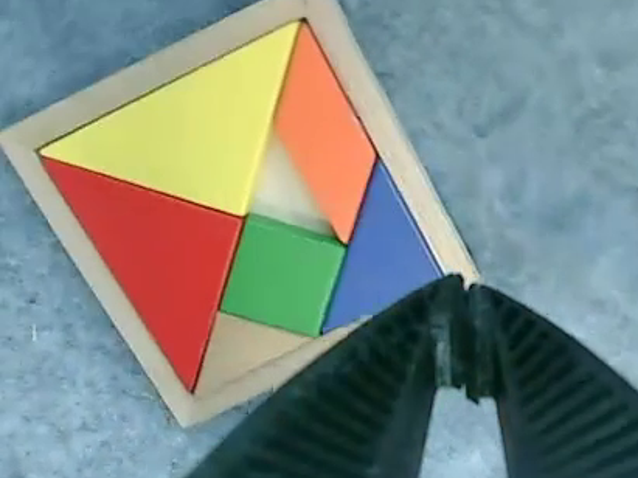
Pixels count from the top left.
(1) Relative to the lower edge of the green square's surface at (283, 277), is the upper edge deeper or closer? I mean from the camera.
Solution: closer
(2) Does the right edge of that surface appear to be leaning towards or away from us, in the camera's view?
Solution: towards
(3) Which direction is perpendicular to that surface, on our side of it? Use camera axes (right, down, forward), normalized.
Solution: (-0.20, 0.31, -0.93)
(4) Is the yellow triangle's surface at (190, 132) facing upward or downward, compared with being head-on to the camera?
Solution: down
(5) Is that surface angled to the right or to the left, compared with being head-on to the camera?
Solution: left
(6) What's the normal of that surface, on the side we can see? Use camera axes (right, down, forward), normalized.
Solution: (-0.22, 0.29, -0.93)
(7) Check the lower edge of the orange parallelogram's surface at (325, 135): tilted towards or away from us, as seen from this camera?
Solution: away
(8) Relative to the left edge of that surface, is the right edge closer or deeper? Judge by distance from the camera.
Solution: closer
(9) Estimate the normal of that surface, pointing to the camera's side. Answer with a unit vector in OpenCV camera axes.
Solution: (-0.21, 0.30, -0.93)
